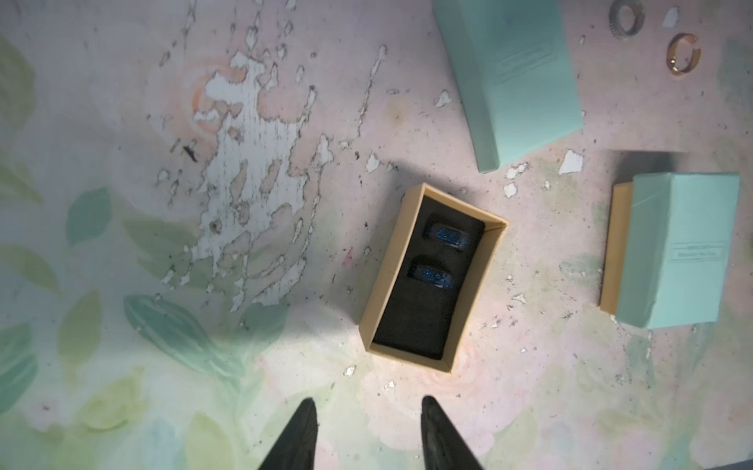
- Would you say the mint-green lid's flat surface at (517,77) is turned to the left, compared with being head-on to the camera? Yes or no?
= No.
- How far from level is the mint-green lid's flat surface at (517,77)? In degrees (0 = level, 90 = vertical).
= 1 degree.
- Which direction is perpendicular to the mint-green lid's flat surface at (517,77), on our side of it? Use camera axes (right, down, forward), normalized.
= x=0.20, y=0.11, z=-0.97
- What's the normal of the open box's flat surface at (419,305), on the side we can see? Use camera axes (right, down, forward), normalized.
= x=0.24, y=0.07, z=-0.97
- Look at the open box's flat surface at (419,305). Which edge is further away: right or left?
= Right.
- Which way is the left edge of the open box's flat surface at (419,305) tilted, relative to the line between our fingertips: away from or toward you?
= Toward.
